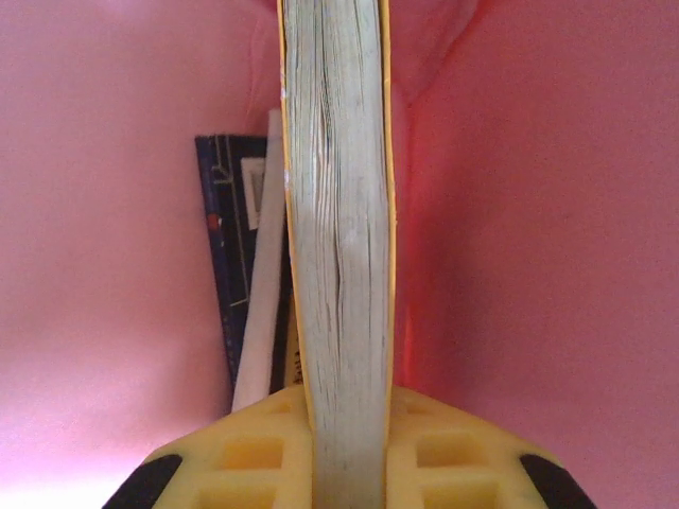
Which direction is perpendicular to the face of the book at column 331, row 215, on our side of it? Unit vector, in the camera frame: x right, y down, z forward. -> x=0.01, y=0.05, z=-1.00
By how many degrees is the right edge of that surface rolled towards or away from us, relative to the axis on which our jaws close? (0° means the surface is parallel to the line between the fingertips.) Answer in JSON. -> {"direction": "away", "degrees": 1}
